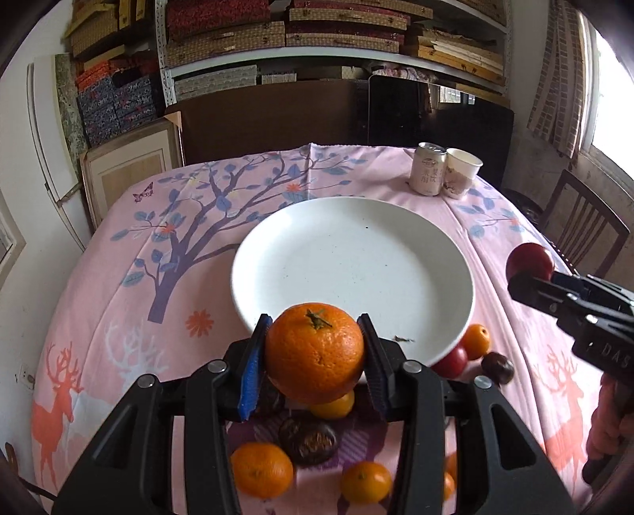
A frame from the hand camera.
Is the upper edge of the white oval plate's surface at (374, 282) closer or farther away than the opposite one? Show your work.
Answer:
Normal (right, down, forward): x=-0.01, y=-0.73, z=-0.69
Result: farther away
